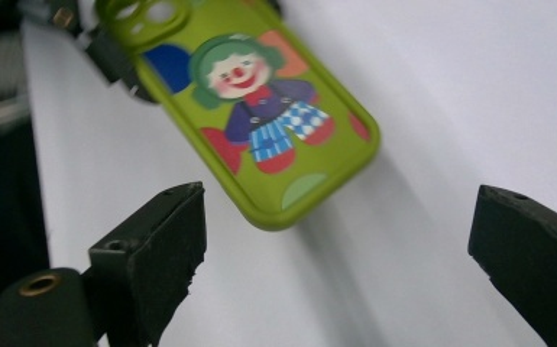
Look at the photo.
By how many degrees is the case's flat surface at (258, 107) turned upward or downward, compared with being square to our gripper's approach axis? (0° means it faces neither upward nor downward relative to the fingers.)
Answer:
up by 37 deg
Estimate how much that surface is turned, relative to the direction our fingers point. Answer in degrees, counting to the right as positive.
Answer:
2
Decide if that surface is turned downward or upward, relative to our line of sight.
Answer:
up
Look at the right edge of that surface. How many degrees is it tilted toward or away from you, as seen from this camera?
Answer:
toward by 7 deg
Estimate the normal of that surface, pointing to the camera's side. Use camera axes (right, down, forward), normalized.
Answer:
(-0.05, -0.33, -0.94)
